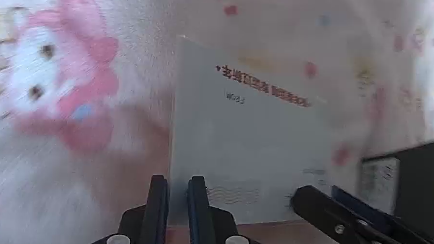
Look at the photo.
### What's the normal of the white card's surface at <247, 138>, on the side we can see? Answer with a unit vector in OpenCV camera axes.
x=0.61, y=-0.12, z=-0.78

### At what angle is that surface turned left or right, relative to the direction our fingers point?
31 degrees right

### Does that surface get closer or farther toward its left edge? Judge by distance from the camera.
Closer

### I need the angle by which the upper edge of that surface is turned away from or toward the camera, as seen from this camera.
7 degrees away

